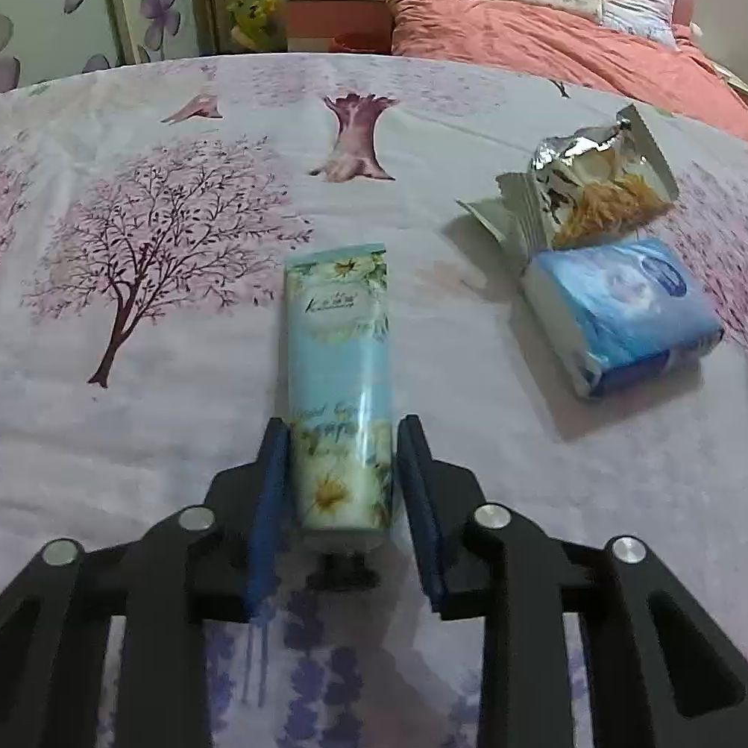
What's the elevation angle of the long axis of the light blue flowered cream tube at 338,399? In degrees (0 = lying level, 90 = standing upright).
3°
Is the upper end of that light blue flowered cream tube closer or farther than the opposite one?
farther
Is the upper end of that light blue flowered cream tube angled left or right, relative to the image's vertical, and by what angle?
left by 1°
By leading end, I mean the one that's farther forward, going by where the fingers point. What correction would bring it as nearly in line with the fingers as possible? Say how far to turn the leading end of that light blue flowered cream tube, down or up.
turn it down by 35°
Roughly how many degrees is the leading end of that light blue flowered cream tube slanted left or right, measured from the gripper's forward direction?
left by 2°
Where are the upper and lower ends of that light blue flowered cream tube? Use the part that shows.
335,245 and 342,552
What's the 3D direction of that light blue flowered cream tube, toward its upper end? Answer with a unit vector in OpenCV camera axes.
x=-0.06, y=-0.83, z=0.55
